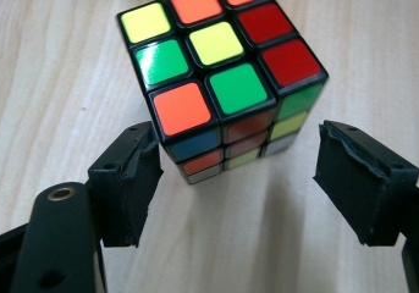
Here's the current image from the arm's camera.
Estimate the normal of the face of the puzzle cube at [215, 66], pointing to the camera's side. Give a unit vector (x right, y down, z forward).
[-0.07, -0.30, -0.95]
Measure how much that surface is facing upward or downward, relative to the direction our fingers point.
36° up.
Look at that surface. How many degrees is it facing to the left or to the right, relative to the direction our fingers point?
2° left.
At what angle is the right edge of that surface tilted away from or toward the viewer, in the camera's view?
3° toward.
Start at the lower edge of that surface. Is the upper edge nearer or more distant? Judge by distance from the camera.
More distant.
